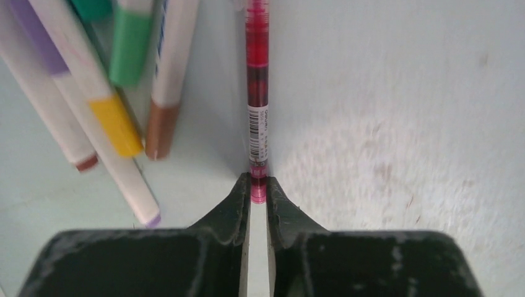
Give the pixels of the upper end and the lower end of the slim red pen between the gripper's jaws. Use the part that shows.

(256, 0) and (260, 203)

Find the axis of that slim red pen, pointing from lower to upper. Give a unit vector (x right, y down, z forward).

(-0.01, -0.85, -0.52)

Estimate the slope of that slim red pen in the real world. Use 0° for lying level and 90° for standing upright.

0 degrees

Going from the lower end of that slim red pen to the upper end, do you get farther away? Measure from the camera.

no

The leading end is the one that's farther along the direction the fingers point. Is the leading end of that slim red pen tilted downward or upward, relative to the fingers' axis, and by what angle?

71 degrees up

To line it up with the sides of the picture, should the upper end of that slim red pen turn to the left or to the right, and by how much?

turn it 1 degree right

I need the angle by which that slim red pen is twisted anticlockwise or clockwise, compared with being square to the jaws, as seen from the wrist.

0 degrees

